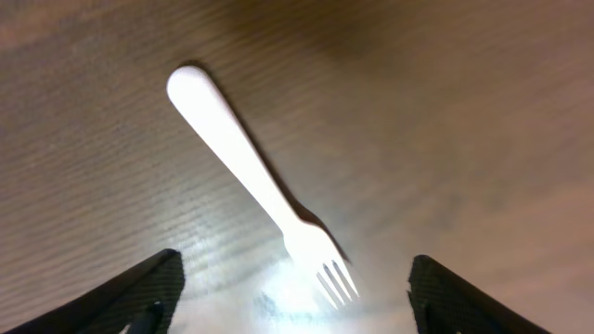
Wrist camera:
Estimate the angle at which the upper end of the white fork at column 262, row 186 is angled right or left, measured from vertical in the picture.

Left by 38 deg

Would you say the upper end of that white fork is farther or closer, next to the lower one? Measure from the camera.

Closer

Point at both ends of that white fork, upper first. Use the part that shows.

column 174, row 71 and column 350, row 300

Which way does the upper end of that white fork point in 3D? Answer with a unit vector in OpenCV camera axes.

x=-0.57, y=-0.78, z=-0.26

